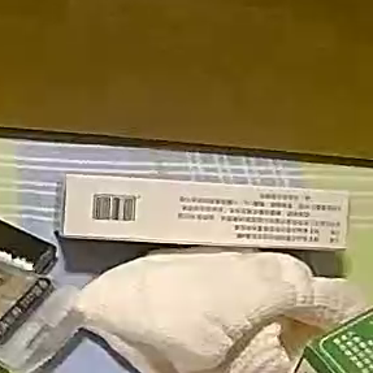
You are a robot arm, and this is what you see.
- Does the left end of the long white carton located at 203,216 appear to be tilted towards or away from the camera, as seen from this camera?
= Towards the camera.
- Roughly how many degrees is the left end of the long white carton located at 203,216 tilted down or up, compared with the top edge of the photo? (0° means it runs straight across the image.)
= Up by 4°.
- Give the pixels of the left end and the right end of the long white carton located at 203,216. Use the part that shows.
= 58,205 and 348,227
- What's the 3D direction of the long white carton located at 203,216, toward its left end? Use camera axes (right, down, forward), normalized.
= [-0.98, -0.08, -0.21]
